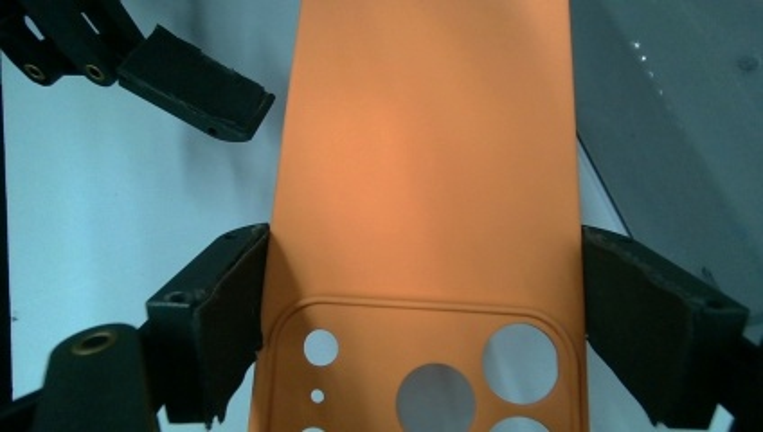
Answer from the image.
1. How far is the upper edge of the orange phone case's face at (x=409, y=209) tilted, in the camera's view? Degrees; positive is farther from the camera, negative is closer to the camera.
14
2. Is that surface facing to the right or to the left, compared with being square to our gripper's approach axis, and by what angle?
To the left by 3°.
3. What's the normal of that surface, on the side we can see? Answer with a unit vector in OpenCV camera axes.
x=-0.04, y=-0.23, z=-0.97
